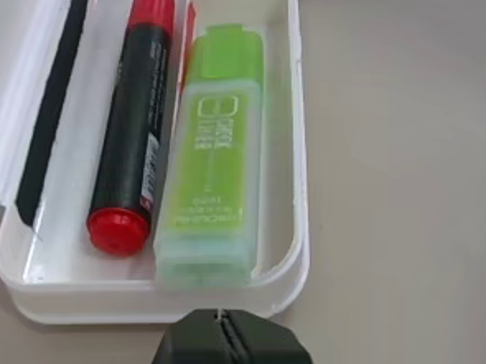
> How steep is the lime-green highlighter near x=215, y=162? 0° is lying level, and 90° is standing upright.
5 degrees.
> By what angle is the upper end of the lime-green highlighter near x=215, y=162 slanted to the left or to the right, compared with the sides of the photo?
To the right by 6 degrees.
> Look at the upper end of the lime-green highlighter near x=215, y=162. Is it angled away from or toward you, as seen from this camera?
Away from me.
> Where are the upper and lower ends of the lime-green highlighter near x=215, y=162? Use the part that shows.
x=229, y=24 and x=201, y=290
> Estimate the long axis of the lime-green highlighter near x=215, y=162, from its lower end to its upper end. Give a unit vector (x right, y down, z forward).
(0.04, -0.67, 0.74)
